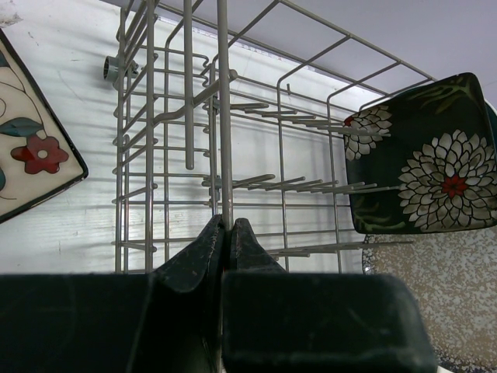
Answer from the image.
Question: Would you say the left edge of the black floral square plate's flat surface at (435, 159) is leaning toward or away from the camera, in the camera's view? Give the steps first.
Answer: Normal (right, down, forward): [-0.79, 0.07, -0.61]
Result: Away.

